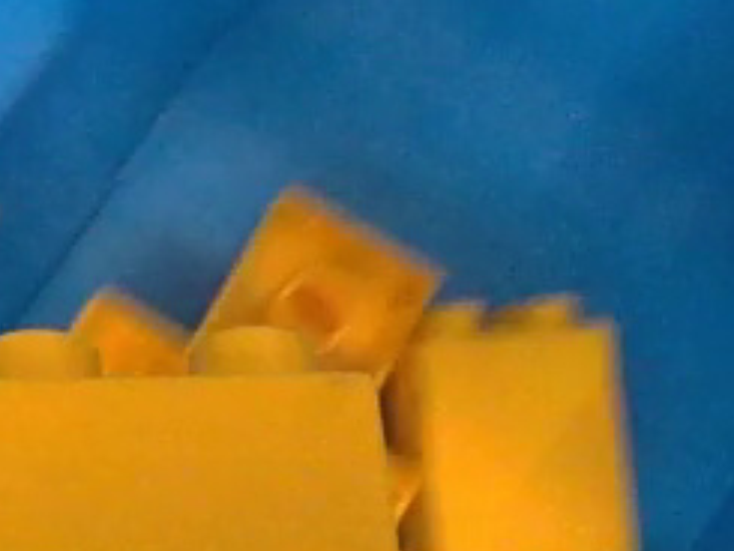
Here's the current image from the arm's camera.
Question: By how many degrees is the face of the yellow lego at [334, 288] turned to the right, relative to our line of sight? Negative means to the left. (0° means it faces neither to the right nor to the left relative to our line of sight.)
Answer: 6

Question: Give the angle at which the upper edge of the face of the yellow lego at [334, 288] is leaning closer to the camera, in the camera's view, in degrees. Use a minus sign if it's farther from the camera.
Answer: -13

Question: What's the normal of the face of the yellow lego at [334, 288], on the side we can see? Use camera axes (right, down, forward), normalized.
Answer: x=0.12, y=-0.24, z=-0.96

